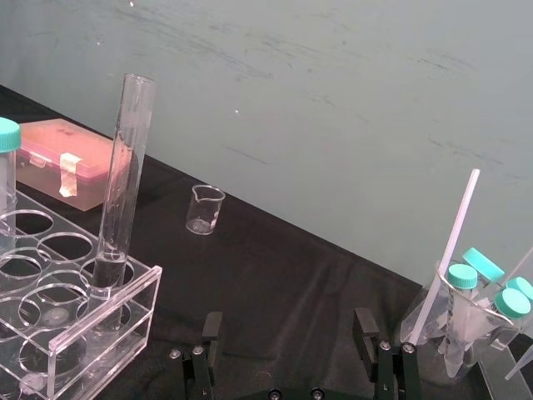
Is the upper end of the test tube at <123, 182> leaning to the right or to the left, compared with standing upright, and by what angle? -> right by 2°
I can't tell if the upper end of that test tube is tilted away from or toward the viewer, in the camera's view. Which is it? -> toward
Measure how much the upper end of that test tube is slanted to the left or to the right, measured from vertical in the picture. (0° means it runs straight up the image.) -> right by 9°
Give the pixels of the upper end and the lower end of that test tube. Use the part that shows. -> <141, 76> and <106, 288>
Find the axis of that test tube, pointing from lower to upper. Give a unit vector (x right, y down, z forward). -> (0.27, -0.93, -0.24)
